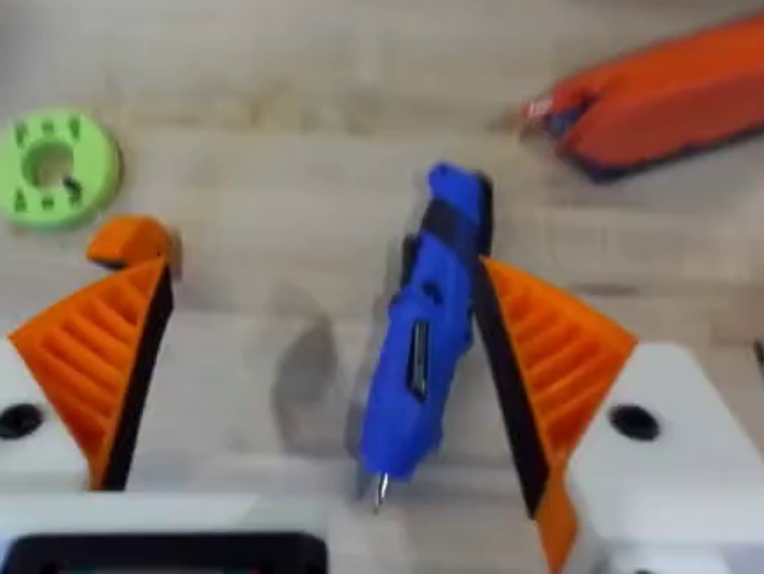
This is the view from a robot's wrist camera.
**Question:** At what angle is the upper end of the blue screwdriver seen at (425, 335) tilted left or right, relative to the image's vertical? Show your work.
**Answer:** Ends: upper (468, 168); lower (380, 511)
Result: 14 deg right

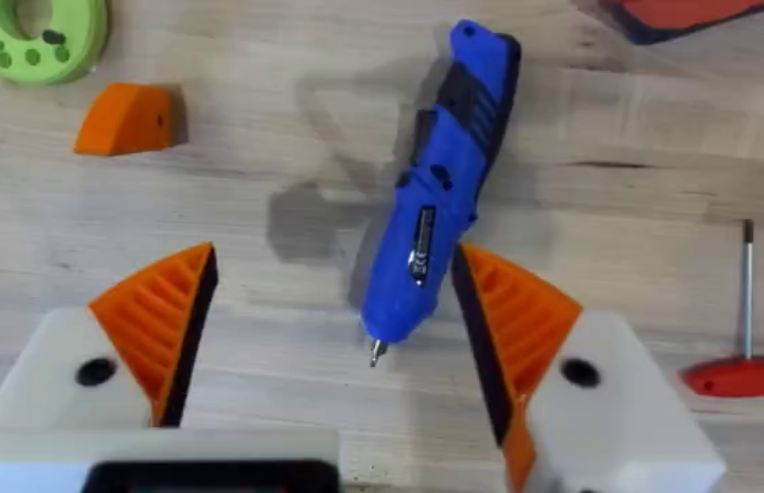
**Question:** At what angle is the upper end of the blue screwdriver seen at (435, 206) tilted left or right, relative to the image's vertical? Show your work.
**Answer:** Ends: upper (504, 30); lower (371, 366)
Result: 22 deg right

